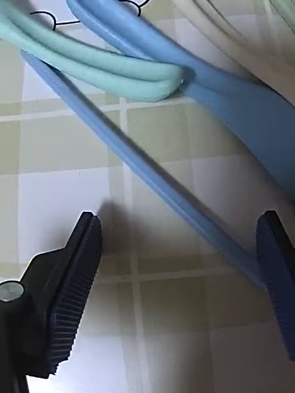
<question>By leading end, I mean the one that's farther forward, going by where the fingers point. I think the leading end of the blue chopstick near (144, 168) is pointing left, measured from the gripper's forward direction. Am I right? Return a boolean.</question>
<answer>true</answer>
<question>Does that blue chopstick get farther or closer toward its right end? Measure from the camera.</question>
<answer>closer</answer>
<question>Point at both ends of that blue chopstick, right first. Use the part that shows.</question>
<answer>(269, 281) and (25, 48)</answer>
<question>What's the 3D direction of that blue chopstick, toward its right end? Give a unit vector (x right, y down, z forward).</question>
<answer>[0.71, 0.69, -0.17]</answer>
